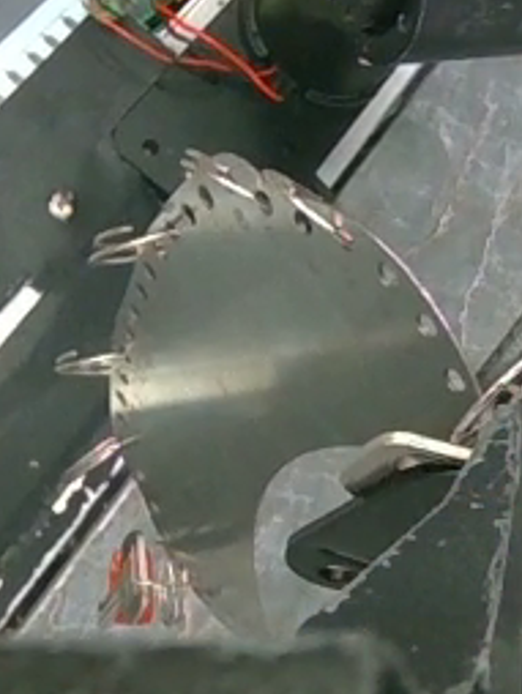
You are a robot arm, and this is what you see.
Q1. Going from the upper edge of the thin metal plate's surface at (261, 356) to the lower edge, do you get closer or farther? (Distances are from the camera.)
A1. farther

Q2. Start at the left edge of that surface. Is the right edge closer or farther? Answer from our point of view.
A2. closer

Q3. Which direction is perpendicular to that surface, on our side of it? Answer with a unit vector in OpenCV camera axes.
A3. [-0.66, 0.20, -0.72]

